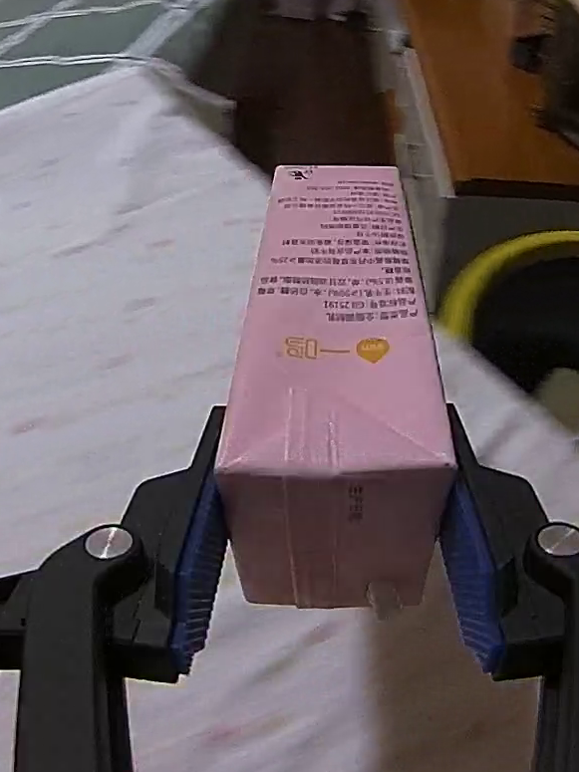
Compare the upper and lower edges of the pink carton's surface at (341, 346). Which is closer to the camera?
the lower edge

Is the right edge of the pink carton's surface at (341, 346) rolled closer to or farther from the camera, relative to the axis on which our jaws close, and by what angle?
closer to the camera by 1 deg

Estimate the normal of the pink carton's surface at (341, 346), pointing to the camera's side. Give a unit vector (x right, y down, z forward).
x=-0.04, y=-0.69, z=-0.72

